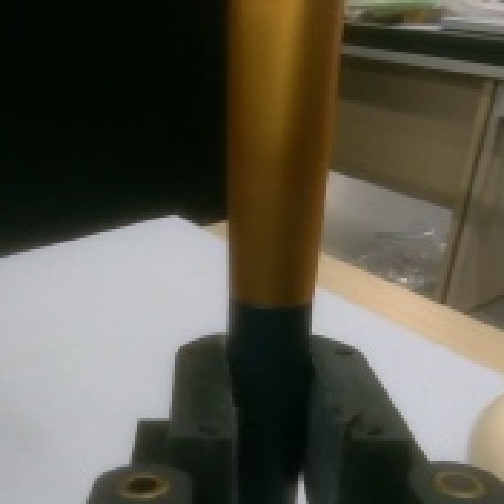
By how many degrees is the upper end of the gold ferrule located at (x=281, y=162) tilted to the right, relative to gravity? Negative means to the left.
-1
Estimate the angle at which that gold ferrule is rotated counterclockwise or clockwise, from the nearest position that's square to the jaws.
CW by 1 degree
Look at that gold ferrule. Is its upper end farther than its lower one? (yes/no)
no
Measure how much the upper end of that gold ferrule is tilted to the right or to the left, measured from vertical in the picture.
right by 4 degrees
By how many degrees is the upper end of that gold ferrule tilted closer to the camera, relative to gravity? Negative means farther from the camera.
-6
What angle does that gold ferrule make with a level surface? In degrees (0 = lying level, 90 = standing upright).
84 degrees
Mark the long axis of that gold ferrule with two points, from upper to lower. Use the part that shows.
(x=293, y=0) and (x=270, y=306)
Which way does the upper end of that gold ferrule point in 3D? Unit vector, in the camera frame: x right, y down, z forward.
[0.06, -0.95, -0.31]
